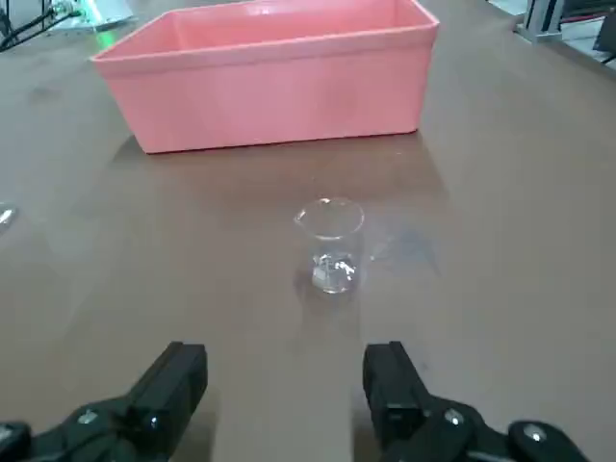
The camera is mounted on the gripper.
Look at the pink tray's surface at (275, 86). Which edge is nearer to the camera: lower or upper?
upper

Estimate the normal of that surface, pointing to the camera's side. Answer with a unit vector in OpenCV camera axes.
[-0.02, 0.72, -0.70]

